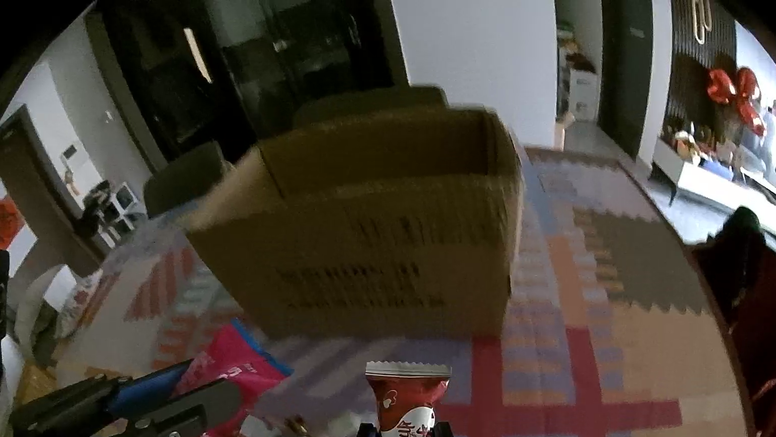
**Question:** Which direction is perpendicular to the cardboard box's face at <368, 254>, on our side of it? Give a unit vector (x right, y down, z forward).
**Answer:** (-0.15, 0.60, -0.78)

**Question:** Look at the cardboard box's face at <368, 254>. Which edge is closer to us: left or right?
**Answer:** right

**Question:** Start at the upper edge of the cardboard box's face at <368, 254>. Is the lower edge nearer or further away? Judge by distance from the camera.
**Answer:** further away

